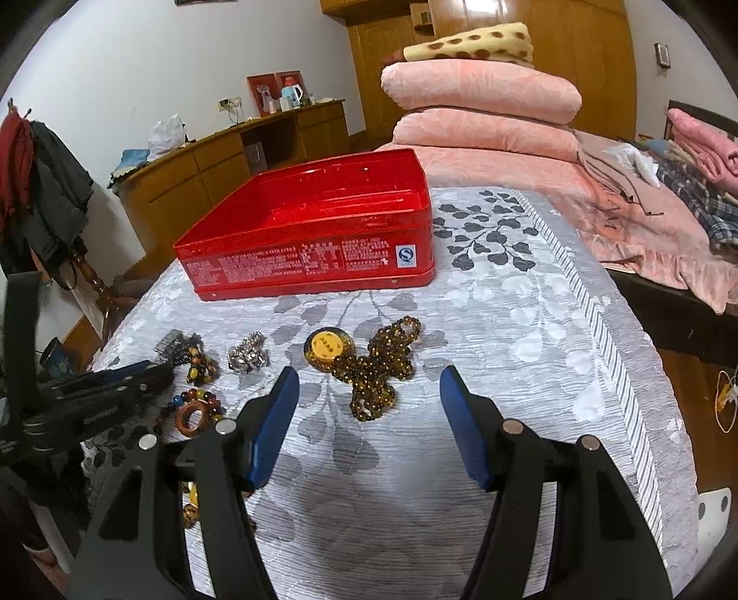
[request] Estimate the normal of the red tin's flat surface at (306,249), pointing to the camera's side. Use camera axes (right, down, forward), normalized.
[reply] [-0.08, 0.65, -0.75]
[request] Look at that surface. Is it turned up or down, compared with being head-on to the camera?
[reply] Down
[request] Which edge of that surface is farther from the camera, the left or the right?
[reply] Left
